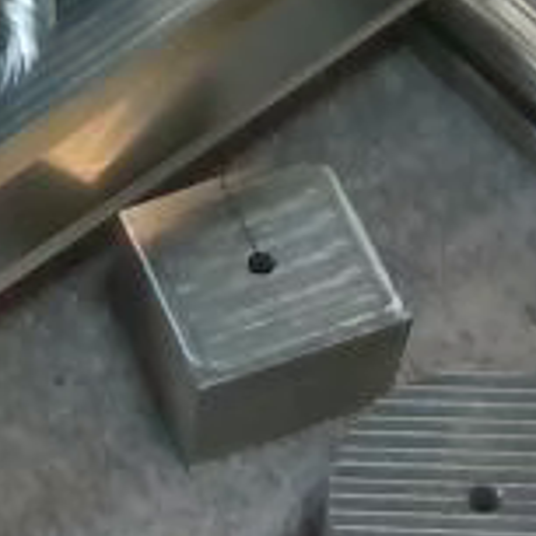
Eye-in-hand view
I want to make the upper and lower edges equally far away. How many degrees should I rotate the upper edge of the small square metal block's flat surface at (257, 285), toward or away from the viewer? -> Turn it toward the viewer by 32 deg
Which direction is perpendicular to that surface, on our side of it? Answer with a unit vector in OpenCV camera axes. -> (0.04, -0.54, -0.84)
